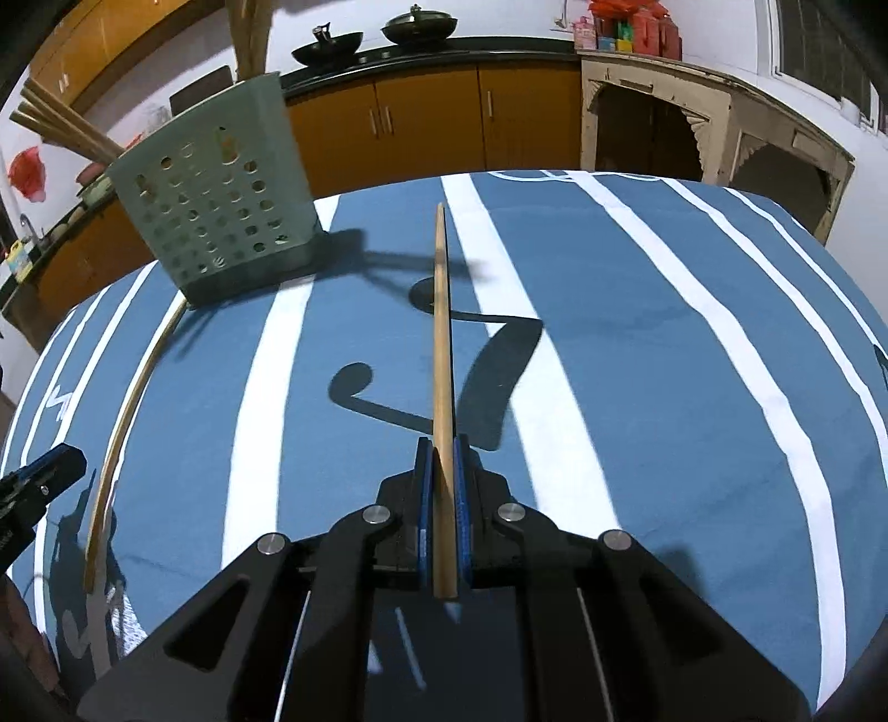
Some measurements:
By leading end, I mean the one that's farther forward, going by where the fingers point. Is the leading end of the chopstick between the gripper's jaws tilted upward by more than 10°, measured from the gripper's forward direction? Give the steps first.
Ends: upper (440, 204); lower (447, 599)
Axis, lower to upper (right, down, forward): (-0.01, -0.75, 0.66)
Fingers: (0.00, -0.26, 0.97)
Result: yep
